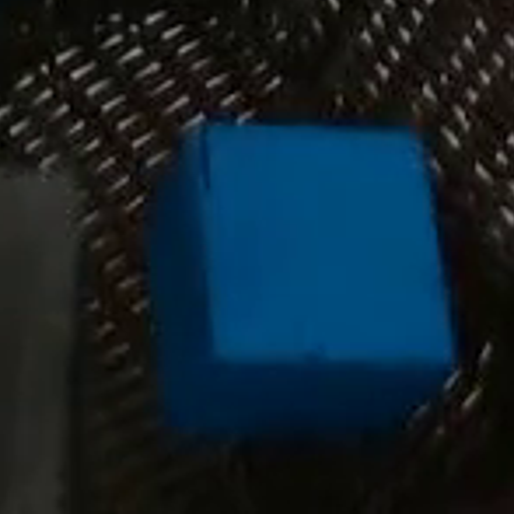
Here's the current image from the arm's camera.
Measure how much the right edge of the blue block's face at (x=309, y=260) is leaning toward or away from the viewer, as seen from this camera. away by 11°
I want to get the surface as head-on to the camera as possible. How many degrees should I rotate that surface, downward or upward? turn it down by 22°
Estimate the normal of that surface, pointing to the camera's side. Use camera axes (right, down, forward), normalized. [0.16, -0.37, -0.92]
